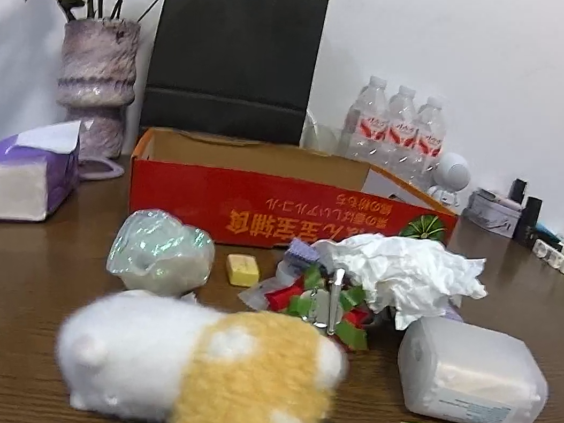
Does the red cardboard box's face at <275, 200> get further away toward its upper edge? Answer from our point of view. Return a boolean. False
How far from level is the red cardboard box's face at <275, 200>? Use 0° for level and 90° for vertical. 87 degrees.
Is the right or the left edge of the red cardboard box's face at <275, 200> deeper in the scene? Right.
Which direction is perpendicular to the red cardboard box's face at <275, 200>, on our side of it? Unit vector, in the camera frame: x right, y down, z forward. x=0.19, y=0.37, z=-0.91
